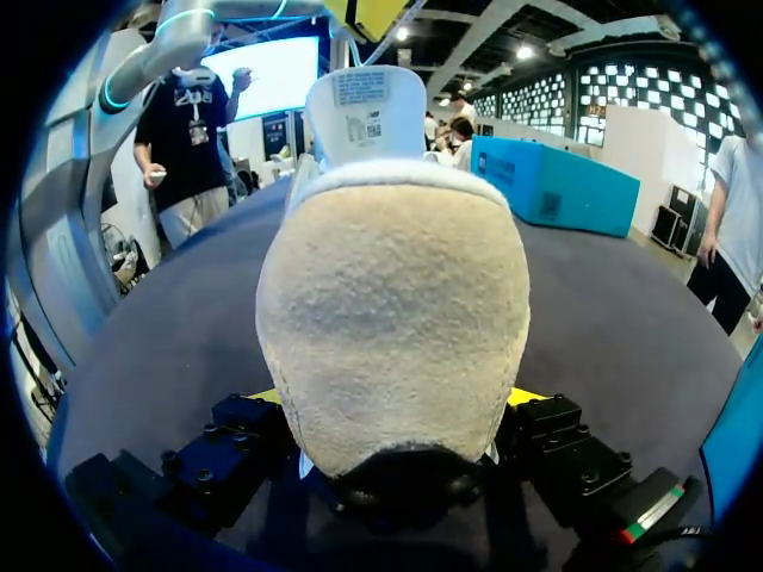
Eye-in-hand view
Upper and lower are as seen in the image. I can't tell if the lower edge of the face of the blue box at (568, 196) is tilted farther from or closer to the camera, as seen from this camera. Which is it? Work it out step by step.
Normal (right, down, forward): x=-0.02, y=0.56, z=-0.83
Result: farther
